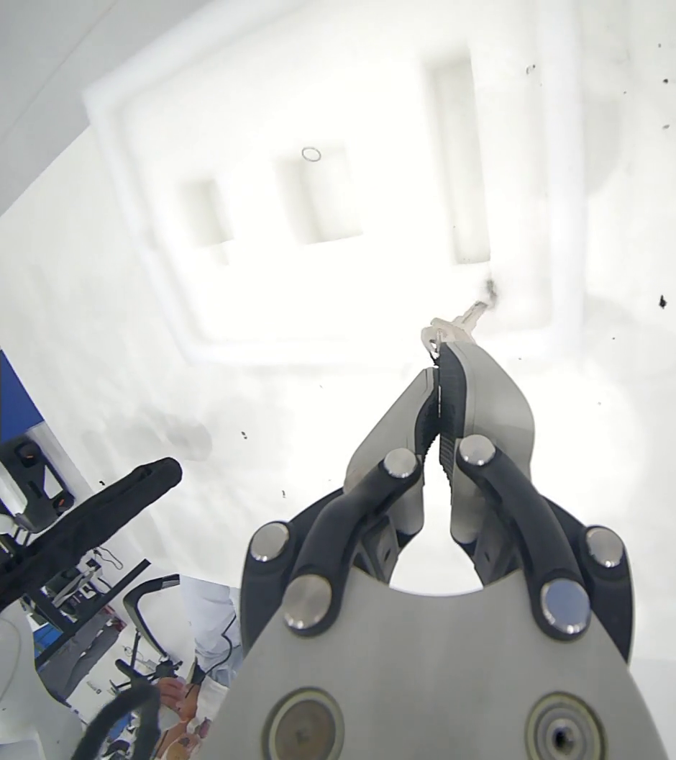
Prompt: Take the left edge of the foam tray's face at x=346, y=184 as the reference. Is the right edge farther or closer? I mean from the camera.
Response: closer

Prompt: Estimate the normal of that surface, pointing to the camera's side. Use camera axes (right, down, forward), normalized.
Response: [-0.51, 0.43, -0.75]

